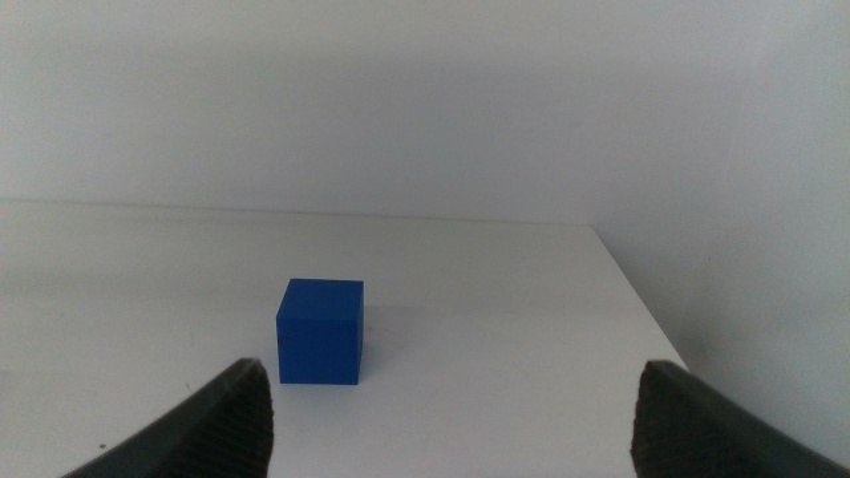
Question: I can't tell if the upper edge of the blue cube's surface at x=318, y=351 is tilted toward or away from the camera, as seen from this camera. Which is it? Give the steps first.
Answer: Normal (right, down, forward): [0.04, 0.45, -0.89]
Result: toward the camera

